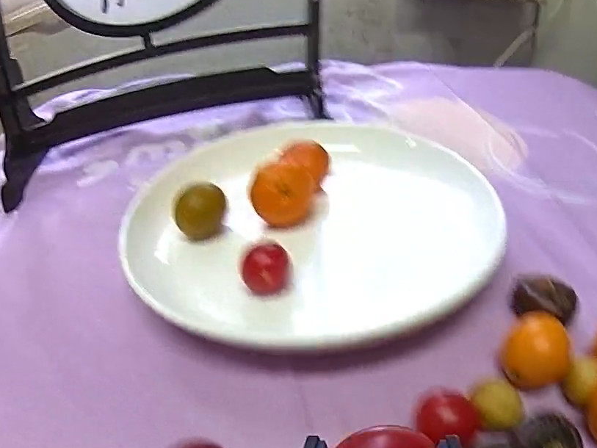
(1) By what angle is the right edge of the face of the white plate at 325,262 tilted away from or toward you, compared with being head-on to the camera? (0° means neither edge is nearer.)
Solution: 2 deg toward
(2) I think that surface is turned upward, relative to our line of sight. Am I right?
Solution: Yes
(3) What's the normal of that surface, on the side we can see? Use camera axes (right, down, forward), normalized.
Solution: x=-0.06, y=-0.81, z=-0.58
